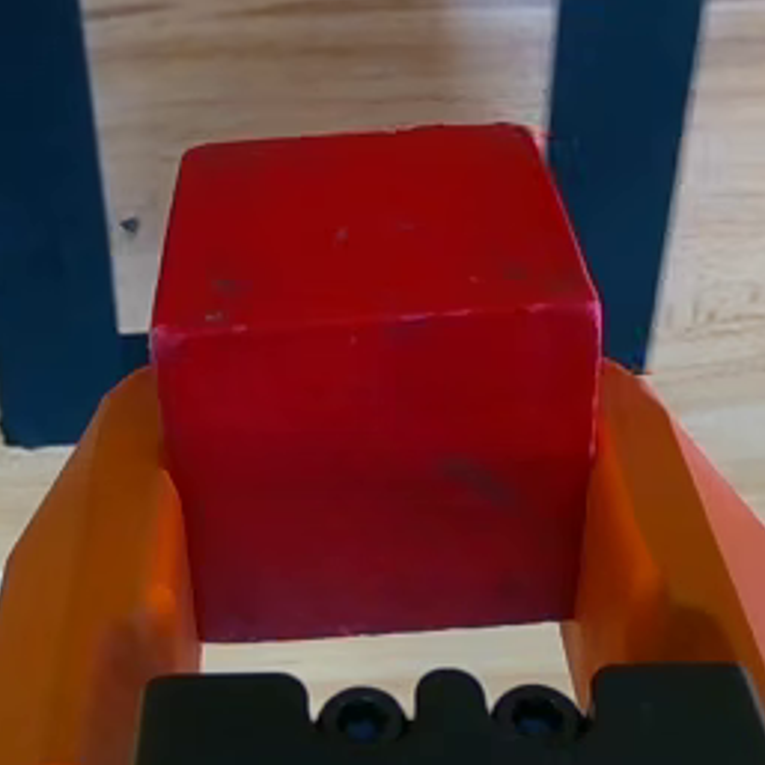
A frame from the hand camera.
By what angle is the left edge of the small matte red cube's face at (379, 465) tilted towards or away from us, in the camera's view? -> Towards us by 5 degrees
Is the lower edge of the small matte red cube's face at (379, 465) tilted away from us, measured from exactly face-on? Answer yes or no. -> Yes
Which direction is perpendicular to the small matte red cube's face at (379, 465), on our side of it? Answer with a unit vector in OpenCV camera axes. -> [0.07, 0.50, -0.86]
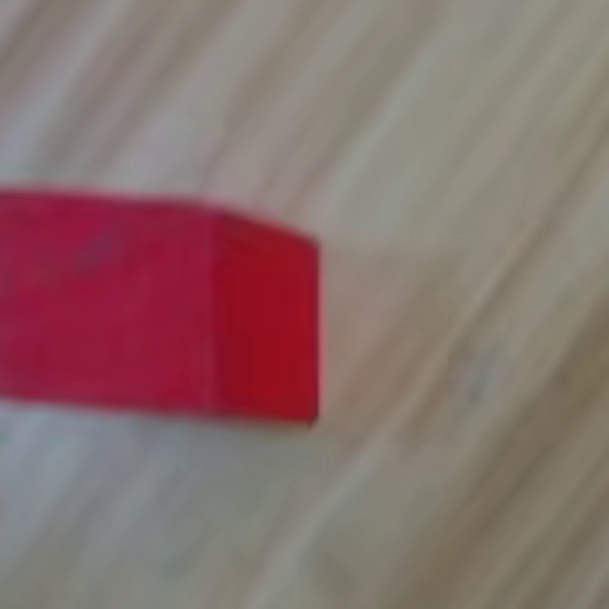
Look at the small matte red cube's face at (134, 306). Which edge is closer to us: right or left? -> The right edge
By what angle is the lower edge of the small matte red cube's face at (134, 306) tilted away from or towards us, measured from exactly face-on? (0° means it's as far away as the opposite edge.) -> Towards us by 7 degrees
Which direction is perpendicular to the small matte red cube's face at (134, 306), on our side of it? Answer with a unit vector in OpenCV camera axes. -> [-0.44, -0.12, -0.89]
